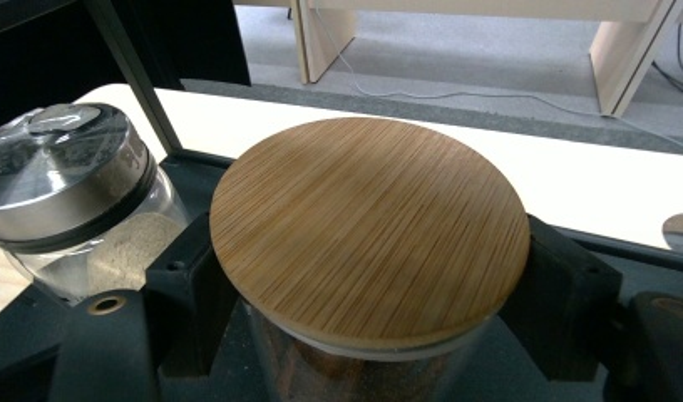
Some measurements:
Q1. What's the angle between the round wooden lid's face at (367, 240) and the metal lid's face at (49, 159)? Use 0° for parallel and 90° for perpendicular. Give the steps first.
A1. Normal (right, down, forward): [0.03, -0.68, -0.73]
Other normal: [-0.03, -0.65, -0.76]
Result: 4 degrees.

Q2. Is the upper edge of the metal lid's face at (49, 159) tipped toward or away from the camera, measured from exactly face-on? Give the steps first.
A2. Normal (right, down, forward): [-0.03, -0.65, -0.76]
Result: Away from the camera.

